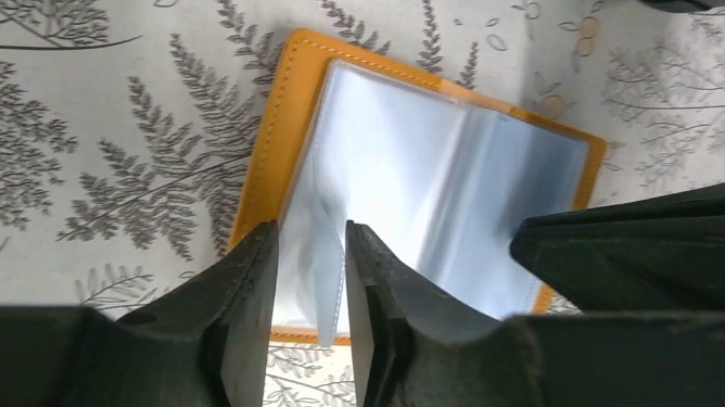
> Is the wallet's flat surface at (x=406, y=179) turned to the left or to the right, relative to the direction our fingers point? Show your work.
Normal (right, down, forward): (0.41, 0.28, -0.87)
Fingers: (-0.05, -0.80, 0.59)
Result: Right.
